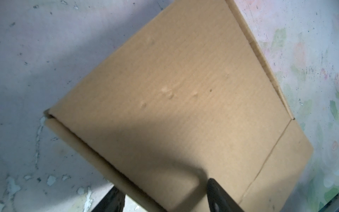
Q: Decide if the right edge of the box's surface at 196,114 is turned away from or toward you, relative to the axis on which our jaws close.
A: Away
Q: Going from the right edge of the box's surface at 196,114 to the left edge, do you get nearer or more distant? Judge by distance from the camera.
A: Nearer
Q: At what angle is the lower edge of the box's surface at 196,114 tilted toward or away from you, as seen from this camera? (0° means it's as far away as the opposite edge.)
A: Toward by 1 degree
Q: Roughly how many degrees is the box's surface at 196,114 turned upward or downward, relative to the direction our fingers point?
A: Up by 27 degrees
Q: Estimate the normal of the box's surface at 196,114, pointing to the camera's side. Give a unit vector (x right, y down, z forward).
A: x=0.33, y=-0.08, z=-0.94
